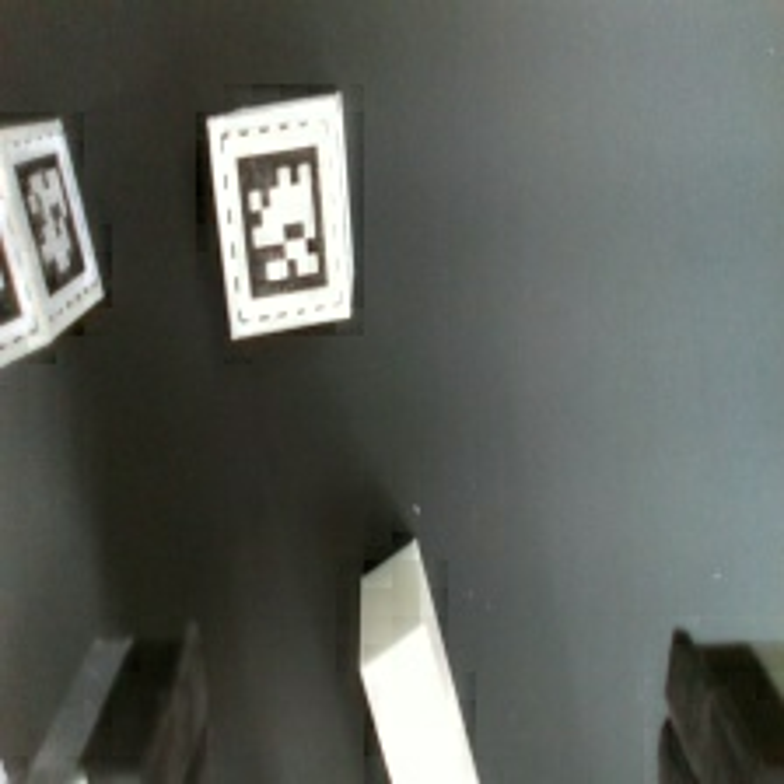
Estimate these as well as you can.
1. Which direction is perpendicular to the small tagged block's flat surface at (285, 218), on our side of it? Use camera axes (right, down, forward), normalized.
x=0.03, y=0.31, z=-0.95
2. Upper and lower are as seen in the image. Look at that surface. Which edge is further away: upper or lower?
The lower edge.
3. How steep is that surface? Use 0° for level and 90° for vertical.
1°.
